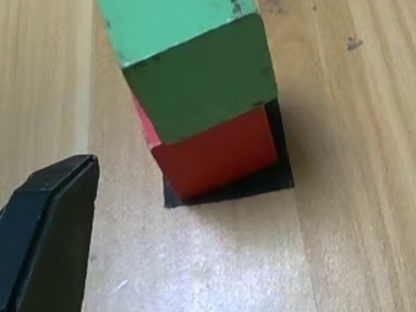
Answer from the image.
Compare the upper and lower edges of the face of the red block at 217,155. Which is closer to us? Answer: Upper
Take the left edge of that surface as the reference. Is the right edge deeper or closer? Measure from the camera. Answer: Deeper
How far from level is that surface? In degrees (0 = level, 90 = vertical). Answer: 87 degrees
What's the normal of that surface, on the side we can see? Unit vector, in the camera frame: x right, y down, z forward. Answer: [0.32, 0.75, -0.58]
